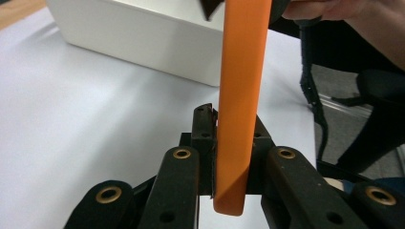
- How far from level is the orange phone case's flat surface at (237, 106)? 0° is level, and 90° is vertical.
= 59°
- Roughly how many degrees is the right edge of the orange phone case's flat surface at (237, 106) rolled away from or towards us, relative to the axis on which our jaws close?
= 8° towards
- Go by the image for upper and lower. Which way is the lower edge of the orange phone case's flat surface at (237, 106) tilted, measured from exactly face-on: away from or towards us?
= away
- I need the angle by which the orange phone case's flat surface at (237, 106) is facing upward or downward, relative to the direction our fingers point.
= 2° down
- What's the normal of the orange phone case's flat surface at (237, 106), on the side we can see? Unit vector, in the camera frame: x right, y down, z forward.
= x=-0.13, y=0.33, z=-0.94
